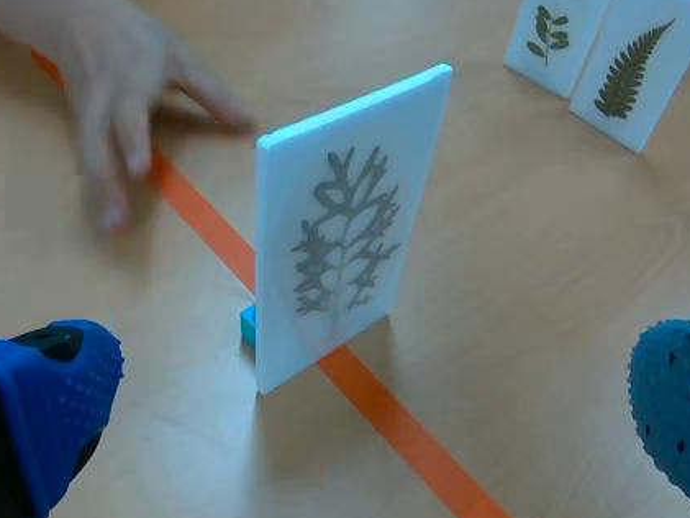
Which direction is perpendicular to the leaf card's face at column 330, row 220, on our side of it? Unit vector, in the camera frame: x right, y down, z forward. [0.66, 0.58, -0.48]
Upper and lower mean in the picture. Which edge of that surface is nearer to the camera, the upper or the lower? The upper edge
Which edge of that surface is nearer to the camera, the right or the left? The left edge
